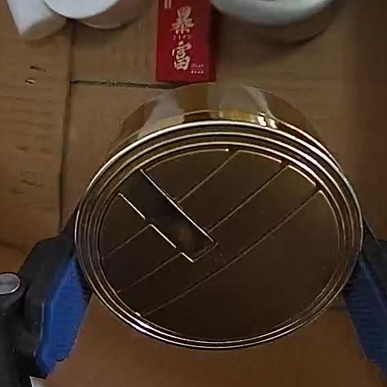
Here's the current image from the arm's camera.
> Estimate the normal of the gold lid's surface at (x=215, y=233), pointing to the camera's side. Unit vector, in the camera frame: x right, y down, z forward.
[-0.08, 0.36, -0.93]
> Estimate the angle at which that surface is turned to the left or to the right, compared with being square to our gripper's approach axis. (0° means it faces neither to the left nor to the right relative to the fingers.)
2° to the left
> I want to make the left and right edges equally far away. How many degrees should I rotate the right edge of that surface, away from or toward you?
Turn it 2° away from me
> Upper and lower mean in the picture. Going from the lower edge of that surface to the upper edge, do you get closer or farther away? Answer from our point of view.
Closer
